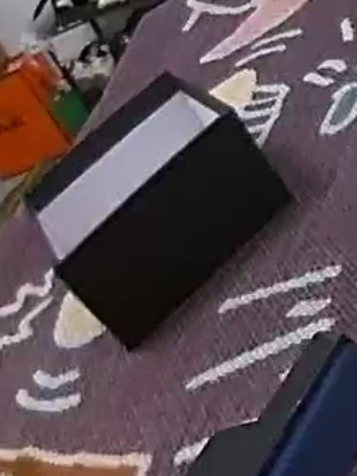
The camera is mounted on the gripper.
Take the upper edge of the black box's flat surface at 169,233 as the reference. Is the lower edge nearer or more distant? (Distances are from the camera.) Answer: more distant
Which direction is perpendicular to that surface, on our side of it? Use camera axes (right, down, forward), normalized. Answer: x=0.34, y=0.33, z=-0.88
